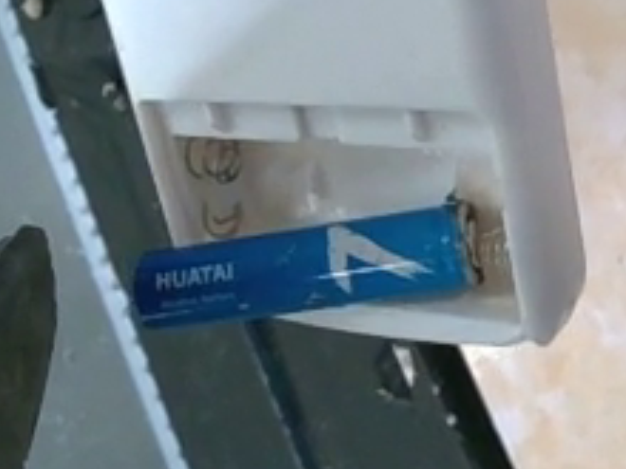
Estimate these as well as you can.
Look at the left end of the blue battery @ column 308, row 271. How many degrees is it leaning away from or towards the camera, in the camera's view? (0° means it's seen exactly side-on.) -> away by 24°
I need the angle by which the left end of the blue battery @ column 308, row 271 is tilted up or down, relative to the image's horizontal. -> down by 8°
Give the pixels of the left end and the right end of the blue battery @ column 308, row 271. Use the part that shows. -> column 134, row 295 and column 476, row 247
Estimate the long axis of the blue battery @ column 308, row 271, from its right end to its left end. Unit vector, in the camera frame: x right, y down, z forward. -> [-0.91, 0.13, 0.39]
